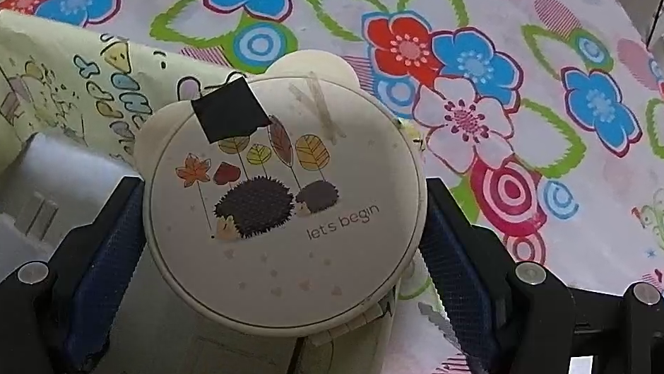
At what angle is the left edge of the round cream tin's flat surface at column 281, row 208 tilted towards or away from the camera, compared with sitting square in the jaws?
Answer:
away from the camera by 8°
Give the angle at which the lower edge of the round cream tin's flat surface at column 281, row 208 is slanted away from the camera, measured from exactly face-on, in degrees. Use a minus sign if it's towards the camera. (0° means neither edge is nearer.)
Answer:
-20
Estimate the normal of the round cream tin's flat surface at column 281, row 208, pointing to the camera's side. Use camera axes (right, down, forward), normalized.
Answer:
[-0.04, -0.39, -0.92]
